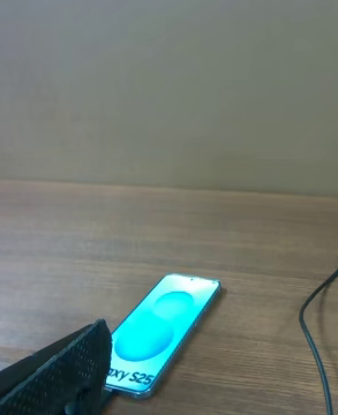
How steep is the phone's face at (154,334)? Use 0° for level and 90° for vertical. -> 1 deg
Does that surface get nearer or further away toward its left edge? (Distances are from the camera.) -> further away
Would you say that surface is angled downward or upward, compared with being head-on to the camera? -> upward
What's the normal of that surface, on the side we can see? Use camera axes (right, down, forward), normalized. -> [-0.15, -0.90, -0.40]
